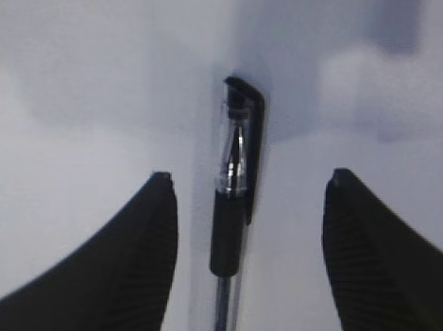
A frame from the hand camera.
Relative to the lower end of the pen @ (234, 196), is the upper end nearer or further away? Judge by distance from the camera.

nearer

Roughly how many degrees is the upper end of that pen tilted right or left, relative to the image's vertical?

7° right

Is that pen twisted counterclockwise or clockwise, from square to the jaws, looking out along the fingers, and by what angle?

7° clockwise

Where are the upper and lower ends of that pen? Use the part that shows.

(249, 78) and (216, 330)

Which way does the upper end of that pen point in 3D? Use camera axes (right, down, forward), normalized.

x=0.10, y=-0.87, z=-0.48

